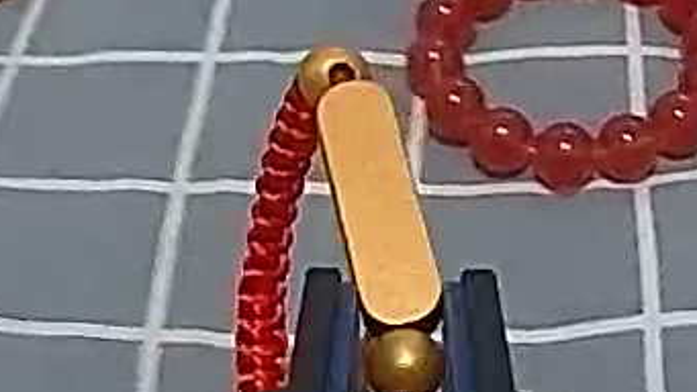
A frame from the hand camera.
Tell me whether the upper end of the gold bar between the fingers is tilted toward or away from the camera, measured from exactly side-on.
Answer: away from the camera
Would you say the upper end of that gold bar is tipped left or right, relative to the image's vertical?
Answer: left
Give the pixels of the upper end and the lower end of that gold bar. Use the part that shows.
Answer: (344, 81) and (408, 331)
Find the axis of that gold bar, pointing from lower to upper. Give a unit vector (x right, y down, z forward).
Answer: x=-0.17, y=-0.73, z=0.66
